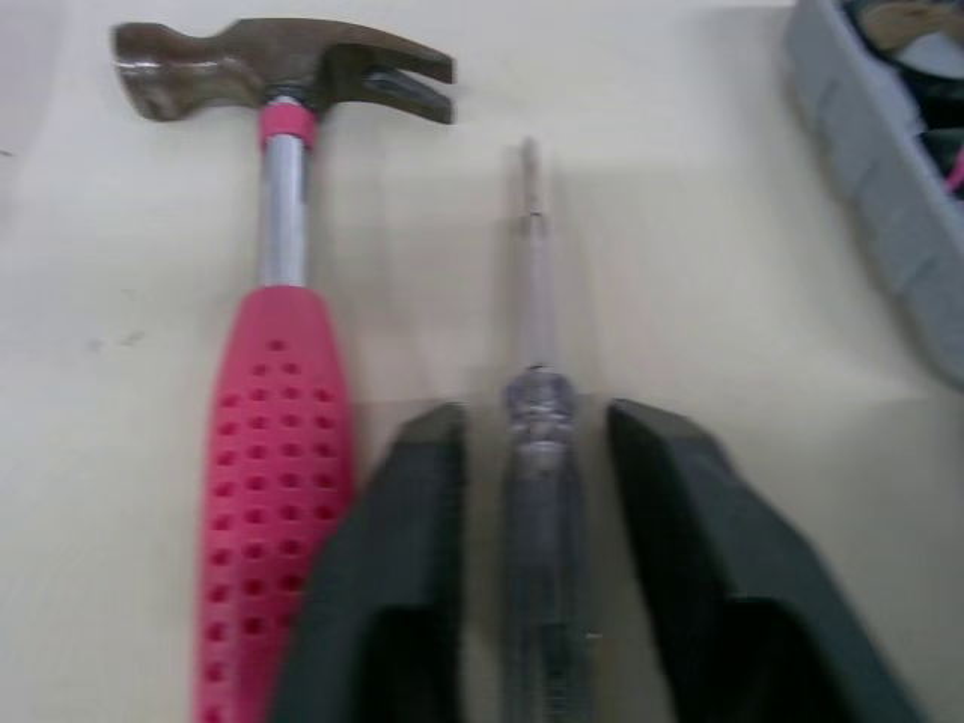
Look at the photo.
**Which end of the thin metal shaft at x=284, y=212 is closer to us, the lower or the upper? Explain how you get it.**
Ends: upper x=286, y=135; lower x=282, y=286
Axis, lower to upper (right, down, forward): x=-0.12, y=-0.90, z=0.41
Result: lower

